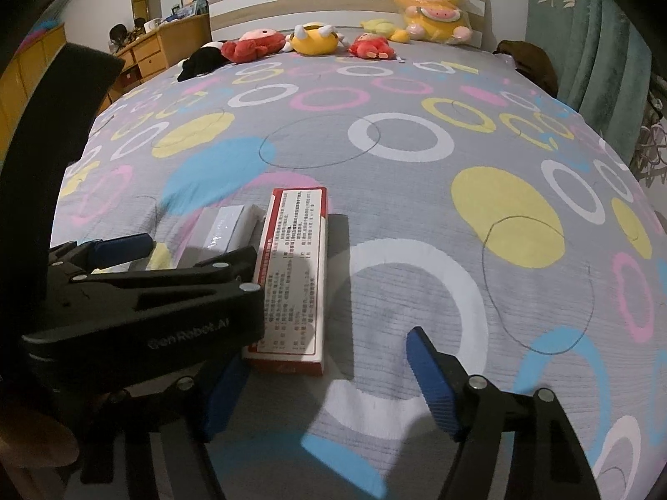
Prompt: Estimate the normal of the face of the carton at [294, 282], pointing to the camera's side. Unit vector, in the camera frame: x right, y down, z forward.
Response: (-0.01, -0.60, -0.80)

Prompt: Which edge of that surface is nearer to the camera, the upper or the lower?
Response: The lower edge.

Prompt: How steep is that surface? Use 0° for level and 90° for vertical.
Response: 1 degree.

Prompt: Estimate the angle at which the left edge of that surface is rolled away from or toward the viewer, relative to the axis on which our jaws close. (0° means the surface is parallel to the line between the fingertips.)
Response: 1 degree away from the viewer.

